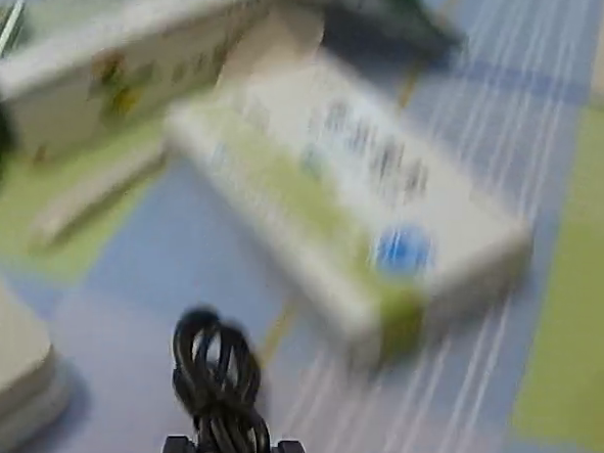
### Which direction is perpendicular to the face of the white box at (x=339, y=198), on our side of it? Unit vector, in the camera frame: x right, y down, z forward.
[-0.02, -0.71, -0.70]

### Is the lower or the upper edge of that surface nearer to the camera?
The lower edge

